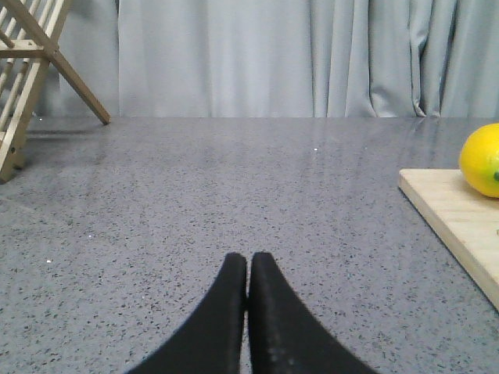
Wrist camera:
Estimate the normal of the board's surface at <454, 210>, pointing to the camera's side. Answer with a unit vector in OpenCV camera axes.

x=-0.02, y=-0.92, z=-0.40

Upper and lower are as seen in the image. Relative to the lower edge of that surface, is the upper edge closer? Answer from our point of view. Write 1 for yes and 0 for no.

0

